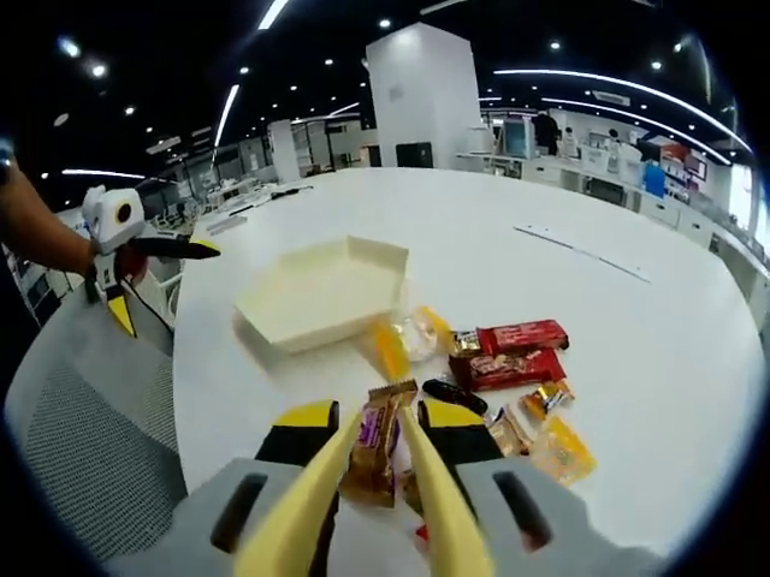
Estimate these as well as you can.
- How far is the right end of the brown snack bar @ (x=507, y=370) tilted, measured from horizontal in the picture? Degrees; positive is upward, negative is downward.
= 5
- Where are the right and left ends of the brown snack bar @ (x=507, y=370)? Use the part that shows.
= (x=564, y=363) and (x=448, y=374)
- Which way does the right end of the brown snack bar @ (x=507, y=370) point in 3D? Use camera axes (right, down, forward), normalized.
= x=0.99, y=-0.02, z=-0.11
